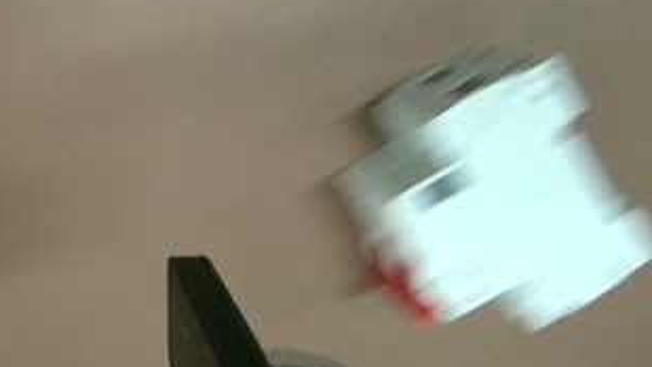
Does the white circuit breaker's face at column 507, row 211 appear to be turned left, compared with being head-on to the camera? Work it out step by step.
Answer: Normal (right, down, forward): x=0.40, y=0.25, z=-0.88
Result: No
